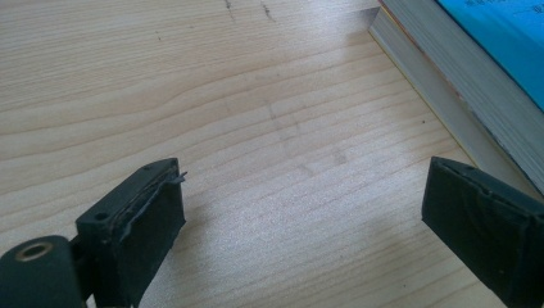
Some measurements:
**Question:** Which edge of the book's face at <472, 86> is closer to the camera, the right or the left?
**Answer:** The right edge.

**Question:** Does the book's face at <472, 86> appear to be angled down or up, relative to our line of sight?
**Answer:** Down.

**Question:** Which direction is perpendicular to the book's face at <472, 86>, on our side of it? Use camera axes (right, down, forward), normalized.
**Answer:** x=-0.93, y=0.28, z=-0.25

